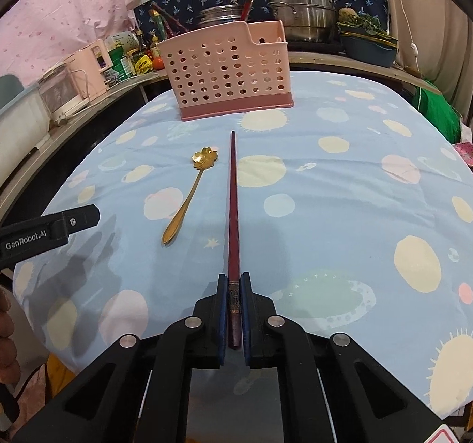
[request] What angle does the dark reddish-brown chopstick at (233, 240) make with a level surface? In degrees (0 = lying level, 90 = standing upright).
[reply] 2 degrees
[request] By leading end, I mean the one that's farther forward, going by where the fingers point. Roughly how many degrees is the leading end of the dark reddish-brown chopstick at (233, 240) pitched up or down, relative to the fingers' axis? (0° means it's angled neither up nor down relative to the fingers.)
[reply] 36 degrees up
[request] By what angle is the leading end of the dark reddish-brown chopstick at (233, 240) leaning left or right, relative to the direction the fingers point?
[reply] 1 degree left
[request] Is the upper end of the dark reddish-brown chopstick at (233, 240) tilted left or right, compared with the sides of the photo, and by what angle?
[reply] 0 degrees
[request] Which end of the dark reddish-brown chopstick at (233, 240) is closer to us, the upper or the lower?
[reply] lower
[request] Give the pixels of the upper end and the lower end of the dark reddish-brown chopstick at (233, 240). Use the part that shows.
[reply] (233, 131) and (234, 349)
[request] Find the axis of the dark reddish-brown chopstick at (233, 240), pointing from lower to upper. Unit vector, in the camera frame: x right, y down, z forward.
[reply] x=-0.01, y=-0.75, z=0.66
